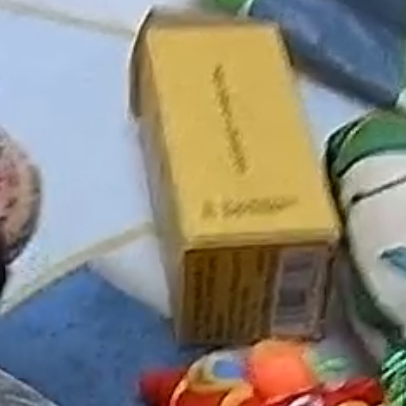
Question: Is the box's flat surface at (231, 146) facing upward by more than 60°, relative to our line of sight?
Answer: No.

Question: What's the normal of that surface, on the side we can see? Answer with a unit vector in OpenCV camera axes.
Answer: x=0.04, y=-0.73, z=-0.68

